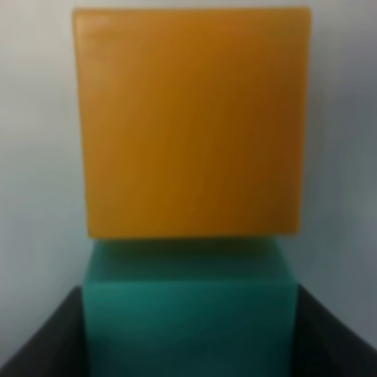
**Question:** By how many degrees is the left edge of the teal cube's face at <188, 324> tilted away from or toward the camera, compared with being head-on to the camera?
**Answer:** 5 degrees toward the camera

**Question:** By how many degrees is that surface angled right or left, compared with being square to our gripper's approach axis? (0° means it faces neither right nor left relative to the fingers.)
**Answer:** 0 degrees

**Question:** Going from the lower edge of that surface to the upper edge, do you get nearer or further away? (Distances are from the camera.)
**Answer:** Nearer

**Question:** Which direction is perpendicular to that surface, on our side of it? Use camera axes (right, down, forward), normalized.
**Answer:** x=0.08, y=0.26, z=-0.96

